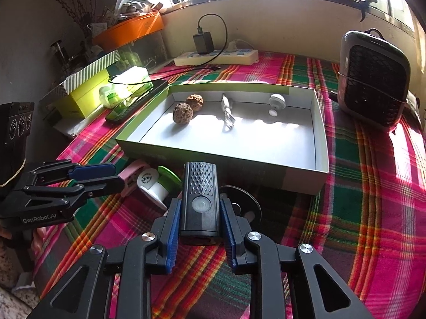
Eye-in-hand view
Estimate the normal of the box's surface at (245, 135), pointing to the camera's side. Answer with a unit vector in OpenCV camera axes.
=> (-0.19, -0.64, -0.75)
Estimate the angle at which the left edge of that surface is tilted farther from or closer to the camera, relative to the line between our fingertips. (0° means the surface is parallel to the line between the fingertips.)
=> 15 deg farther from the camera
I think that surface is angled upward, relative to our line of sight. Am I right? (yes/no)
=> yes
